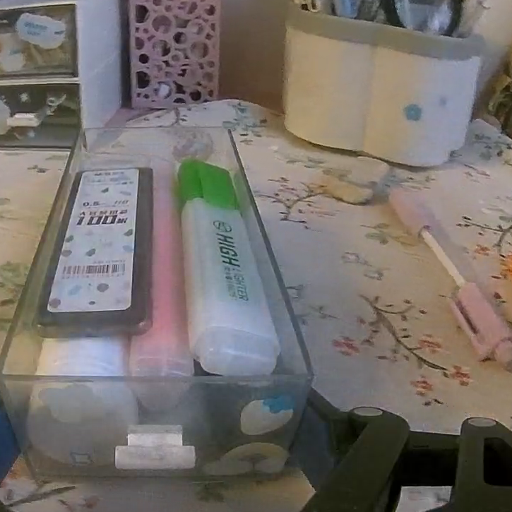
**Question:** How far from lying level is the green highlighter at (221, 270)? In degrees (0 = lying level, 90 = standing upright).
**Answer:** 4°.

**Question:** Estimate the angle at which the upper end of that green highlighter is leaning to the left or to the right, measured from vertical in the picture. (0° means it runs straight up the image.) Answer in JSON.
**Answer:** {"direction": "left", "degrees": 10}

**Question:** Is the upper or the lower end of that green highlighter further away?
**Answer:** Upper.

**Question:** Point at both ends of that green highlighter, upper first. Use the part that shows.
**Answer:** (200, 159) and (239, 381)

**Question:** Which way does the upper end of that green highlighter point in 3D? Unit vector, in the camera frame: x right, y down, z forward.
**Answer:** (-0.15, -0.51, 0.85)

